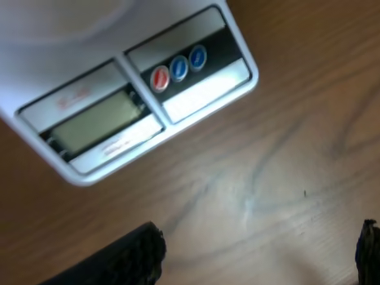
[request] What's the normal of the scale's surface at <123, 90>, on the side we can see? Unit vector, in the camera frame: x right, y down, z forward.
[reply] [0.04, 0.31, -0.95]
